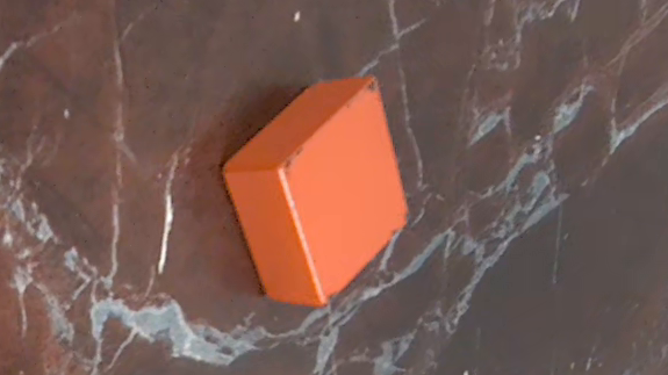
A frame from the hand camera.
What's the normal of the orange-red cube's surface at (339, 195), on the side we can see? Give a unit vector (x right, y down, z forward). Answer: x=0.79, y=0.04, z=-0.61
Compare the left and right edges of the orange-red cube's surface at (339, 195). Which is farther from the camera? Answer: right
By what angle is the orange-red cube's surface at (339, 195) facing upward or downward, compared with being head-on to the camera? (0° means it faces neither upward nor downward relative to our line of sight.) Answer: 4° down
